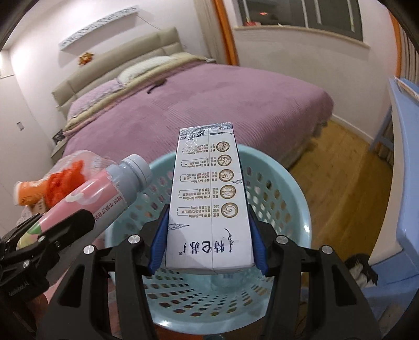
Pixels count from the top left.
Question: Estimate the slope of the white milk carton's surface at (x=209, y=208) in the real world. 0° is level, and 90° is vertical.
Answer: 5°

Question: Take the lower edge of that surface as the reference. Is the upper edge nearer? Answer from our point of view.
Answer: no

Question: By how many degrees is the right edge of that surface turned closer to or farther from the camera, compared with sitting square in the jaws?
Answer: 10° closer

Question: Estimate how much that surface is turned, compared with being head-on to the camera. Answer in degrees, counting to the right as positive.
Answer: -11

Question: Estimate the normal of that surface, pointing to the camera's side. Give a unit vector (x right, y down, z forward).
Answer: [-0.17, -0.60, -0.78]

